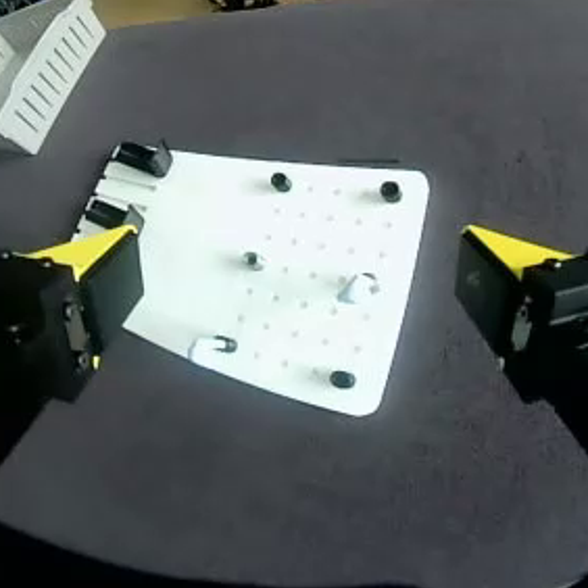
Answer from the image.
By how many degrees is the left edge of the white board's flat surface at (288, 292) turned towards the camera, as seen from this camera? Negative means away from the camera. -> -24
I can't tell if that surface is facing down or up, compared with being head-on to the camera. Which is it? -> up
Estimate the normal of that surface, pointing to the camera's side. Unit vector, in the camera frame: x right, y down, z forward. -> [-0.38, -0.23, -0.89]
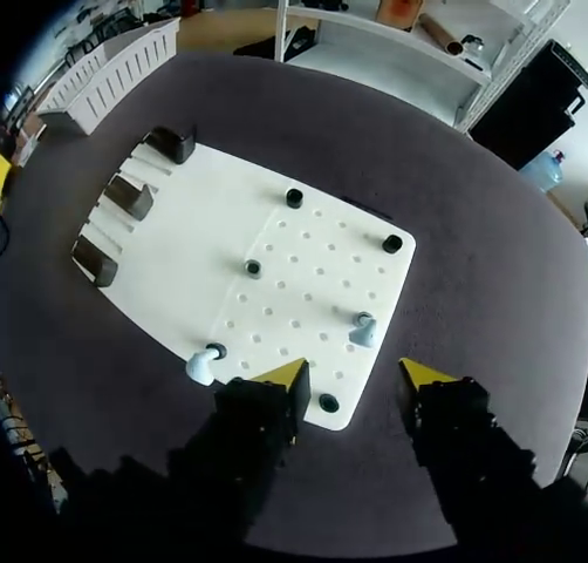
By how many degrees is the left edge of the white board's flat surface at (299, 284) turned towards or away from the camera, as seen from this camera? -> 1 deg towards the camera
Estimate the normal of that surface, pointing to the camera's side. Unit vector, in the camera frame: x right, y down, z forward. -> [-0.01, -0.21, -0.98]
